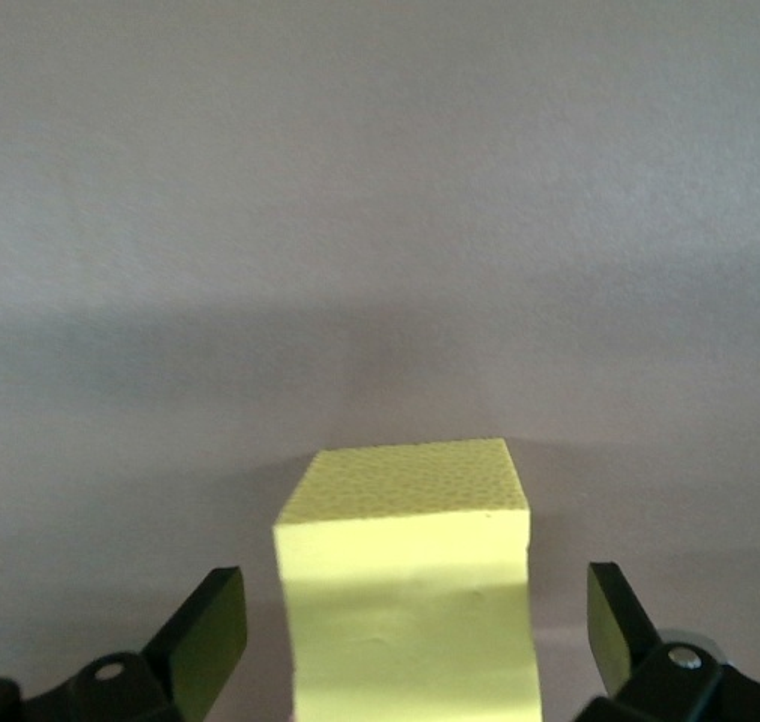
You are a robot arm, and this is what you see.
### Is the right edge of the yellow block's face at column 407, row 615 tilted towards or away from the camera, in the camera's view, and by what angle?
Towards the camera by 2 degrees

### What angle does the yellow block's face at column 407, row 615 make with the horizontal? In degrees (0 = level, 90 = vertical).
2 degrees

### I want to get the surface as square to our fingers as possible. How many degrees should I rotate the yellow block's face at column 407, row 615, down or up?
Turn it up by 3 degrees

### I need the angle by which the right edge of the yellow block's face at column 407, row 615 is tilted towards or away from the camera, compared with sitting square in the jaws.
Away from the camera by 2 degrees

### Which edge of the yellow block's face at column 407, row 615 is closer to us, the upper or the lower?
The upper edge

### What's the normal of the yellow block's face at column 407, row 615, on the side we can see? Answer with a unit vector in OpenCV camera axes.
(-0.08, 0.17, -0.98)

